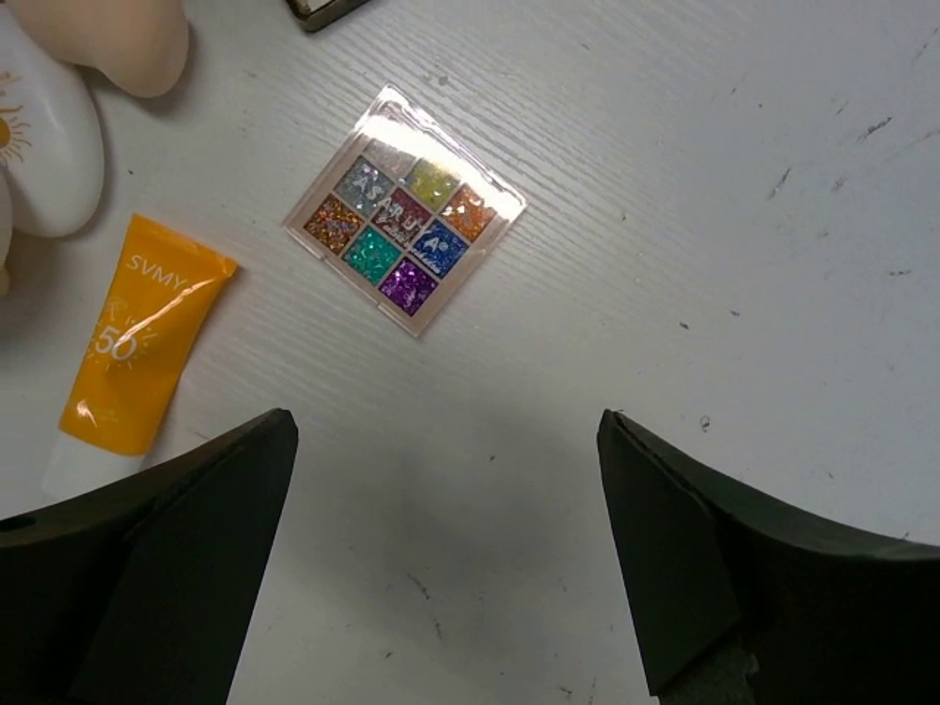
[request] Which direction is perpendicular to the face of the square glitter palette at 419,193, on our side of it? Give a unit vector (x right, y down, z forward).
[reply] [0.01, 0.10, -1.00]
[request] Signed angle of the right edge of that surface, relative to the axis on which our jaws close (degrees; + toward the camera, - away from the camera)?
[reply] -1
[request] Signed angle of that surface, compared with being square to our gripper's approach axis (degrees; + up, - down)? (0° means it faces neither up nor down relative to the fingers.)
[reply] 44
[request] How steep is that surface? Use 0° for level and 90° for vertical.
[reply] 2°
